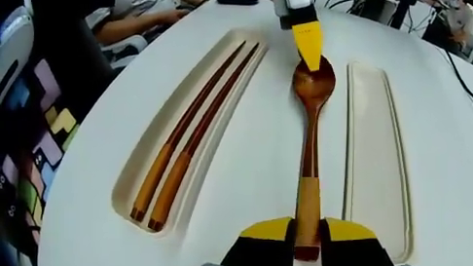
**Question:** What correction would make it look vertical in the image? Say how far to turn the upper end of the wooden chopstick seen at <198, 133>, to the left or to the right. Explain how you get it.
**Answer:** Ends: upper <259, 44>; lower <153, 230>
Result: Turn it 30° to the left.

